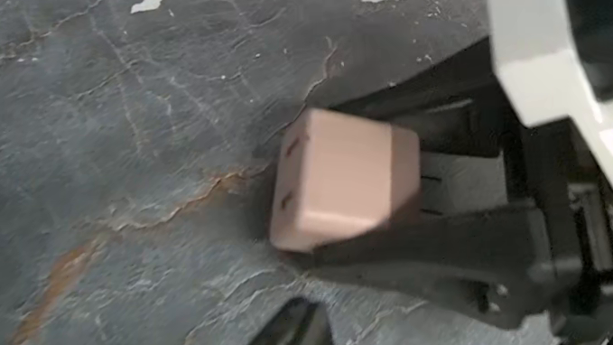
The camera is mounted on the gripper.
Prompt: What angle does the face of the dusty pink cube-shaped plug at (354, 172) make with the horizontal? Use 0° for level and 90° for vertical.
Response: 3 deg.

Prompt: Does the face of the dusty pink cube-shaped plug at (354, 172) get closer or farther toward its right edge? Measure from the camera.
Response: Farther.

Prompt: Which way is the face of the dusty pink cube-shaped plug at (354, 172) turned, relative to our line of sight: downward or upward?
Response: Up.

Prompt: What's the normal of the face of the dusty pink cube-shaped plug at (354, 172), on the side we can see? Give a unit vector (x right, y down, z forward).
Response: (0.39, -0.30, -0.87)

